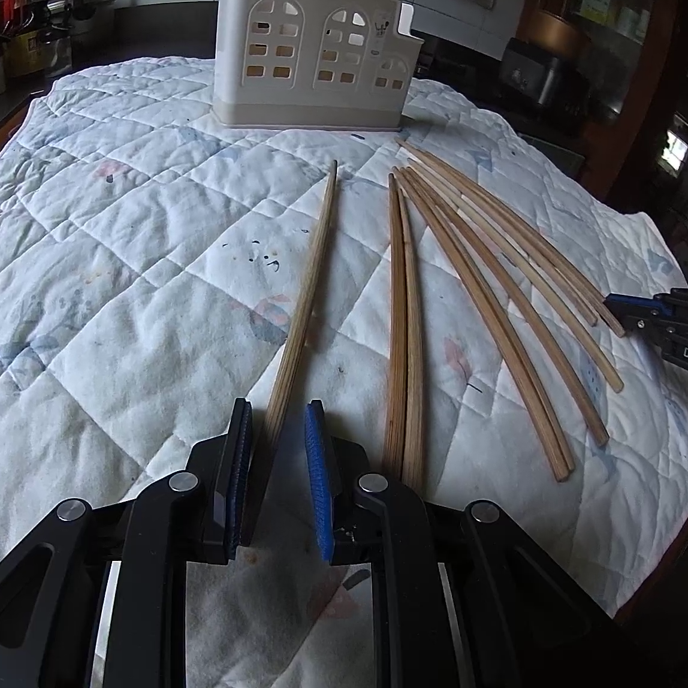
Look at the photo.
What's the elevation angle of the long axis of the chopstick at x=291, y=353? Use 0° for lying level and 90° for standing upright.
1 degree
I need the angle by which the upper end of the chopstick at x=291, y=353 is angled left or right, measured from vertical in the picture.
14 degrees right
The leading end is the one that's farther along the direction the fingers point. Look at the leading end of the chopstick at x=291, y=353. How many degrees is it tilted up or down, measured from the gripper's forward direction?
35 degrees up
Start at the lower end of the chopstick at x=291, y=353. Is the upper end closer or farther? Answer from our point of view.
farther
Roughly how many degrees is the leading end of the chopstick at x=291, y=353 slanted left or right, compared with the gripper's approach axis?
16 degrees right
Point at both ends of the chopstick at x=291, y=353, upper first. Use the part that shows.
x=338, y=161 and x=240, y=543
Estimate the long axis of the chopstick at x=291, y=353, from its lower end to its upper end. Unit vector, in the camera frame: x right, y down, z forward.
(0.12, -0.79, 0.61)
